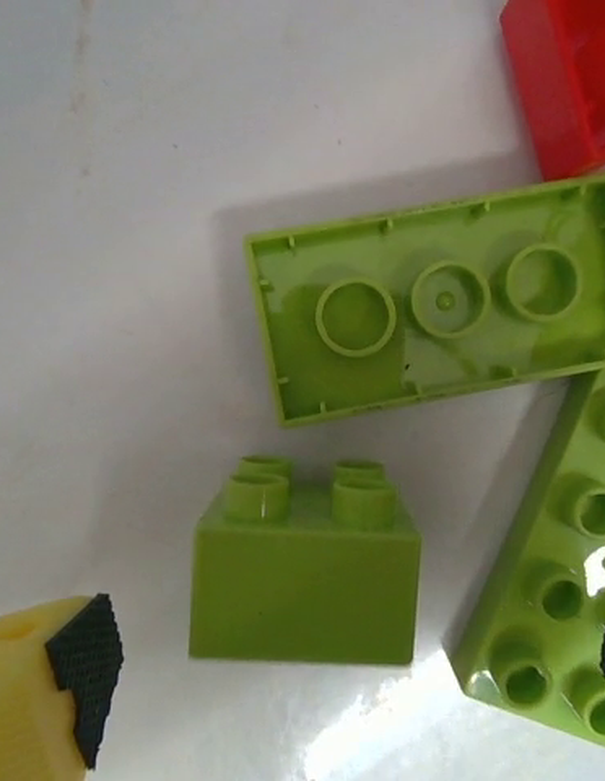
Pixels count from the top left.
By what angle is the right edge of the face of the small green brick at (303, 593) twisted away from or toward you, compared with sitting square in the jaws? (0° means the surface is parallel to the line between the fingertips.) away from me by 3 degrees
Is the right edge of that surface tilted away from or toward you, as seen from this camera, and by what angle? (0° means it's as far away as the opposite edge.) toward me by 1 degree
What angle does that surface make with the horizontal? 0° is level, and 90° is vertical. 1 degree
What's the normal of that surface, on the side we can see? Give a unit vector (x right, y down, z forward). x=-0.02, y=0.06, z=-1.00
